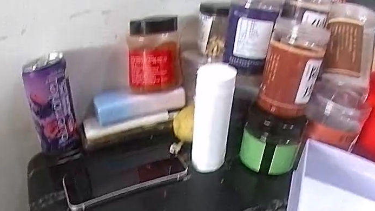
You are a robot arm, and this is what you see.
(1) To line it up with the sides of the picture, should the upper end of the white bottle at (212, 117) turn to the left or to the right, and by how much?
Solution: turn it 6 deg left
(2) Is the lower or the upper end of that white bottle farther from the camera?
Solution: lower
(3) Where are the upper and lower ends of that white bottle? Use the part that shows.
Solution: (218, 62) and (206, 172)
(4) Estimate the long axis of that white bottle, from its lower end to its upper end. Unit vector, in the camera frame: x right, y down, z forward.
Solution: (0.03, -0.89, -0.45)
